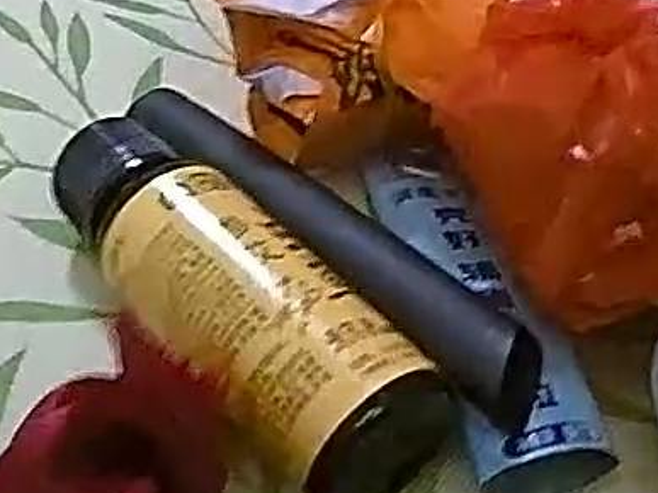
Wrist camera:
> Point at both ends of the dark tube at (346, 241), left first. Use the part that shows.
(144, 89) and (544, 398)
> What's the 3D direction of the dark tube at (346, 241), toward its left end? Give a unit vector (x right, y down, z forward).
x=-0.63, y=-0.50, z=0.59
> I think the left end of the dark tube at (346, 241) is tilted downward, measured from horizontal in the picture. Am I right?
no
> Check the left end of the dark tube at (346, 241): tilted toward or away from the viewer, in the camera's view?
away
